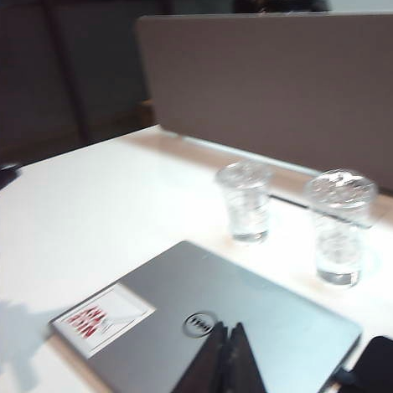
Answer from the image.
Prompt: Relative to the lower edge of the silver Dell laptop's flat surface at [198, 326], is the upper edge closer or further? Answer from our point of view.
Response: further

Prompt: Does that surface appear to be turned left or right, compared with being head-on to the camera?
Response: left

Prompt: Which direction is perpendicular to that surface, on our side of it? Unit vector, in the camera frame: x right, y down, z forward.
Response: [-0.14, -0.89, -0.45]

